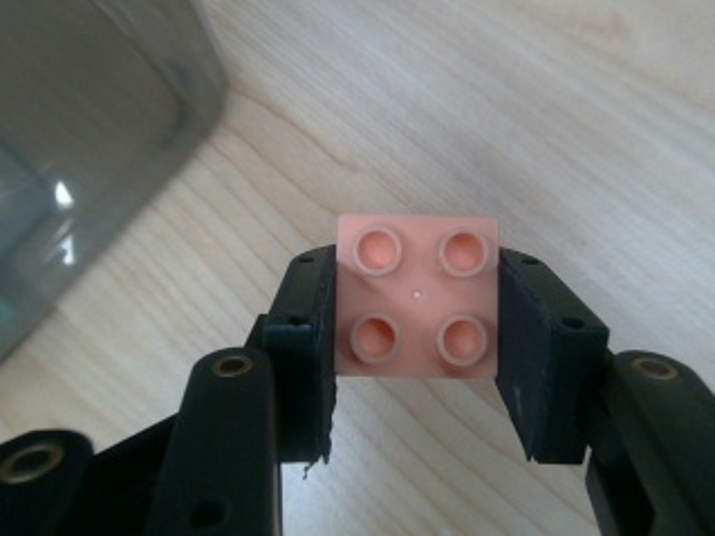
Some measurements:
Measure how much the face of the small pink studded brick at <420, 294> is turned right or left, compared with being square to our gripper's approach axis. left by 3 deg
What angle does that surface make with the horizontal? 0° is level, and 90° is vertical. 6 deg
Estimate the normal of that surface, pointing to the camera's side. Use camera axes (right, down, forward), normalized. [-0.06, -0.02, -1.00]
